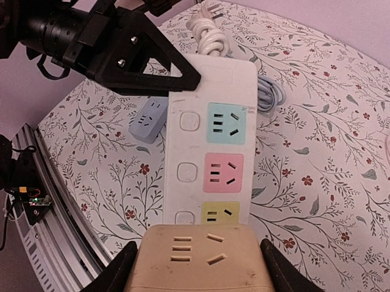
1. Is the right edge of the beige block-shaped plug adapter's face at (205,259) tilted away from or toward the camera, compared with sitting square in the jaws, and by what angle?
0°
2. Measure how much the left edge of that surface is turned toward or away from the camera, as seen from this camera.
0°
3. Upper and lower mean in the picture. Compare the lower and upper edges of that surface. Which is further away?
The upper edge
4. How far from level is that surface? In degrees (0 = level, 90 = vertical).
44°
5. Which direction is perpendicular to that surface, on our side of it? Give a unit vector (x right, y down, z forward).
(-0.03, -0.96, -0.28)
